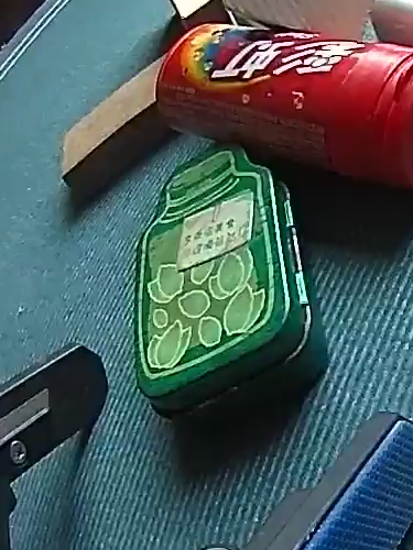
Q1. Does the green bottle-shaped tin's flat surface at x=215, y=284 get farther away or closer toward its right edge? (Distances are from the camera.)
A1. Closer.

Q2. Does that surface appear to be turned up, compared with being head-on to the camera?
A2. Yes.

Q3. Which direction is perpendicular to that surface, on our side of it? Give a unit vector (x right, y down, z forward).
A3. [-0.56, -0.54, -0.63]

